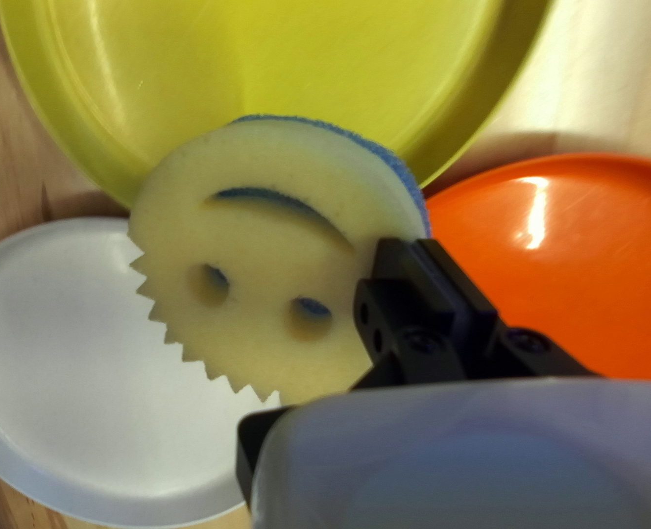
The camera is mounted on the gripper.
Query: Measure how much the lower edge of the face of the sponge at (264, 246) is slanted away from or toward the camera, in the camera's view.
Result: 26 degrees away
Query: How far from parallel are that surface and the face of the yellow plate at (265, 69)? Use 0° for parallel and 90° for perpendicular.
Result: 15 degrees
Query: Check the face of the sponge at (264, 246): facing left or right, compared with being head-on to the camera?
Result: left
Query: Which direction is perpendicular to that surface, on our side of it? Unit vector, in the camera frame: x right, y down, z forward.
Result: x=-0.12, y=0.45, z=-0.88
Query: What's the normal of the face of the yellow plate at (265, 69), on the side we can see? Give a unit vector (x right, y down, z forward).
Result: x=0.13, y=0.42, z=-0.90
